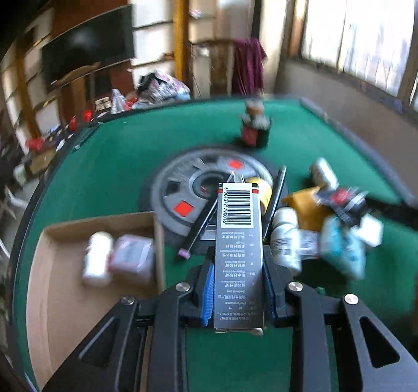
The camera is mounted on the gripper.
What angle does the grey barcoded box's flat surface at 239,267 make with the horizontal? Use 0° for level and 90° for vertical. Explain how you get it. Normal (right, down, forward): [-0.21, -0.49, -0.84]
Up: [-0.06, -0.68, -0.73]
Result: 15°.
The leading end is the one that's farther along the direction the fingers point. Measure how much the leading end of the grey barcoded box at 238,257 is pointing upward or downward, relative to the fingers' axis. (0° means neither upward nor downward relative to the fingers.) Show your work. Ends: upper 240,182; lower 236,331
Axis, lower to upper (right, down, forward): [0.10, -0.87, 0.49]
Fingers: [0.15, -0.23, 0.96]
Result: Upward by 47°.
